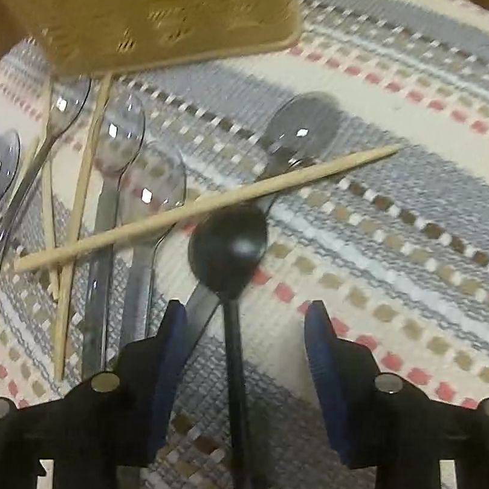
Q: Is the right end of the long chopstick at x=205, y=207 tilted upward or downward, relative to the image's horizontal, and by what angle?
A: 18° upward
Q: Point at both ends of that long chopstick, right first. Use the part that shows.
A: x=399, y=148 and x=13, y=271
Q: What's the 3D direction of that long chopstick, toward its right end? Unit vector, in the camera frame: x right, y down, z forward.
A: x=0.95, y=-0.29, z=-0.06
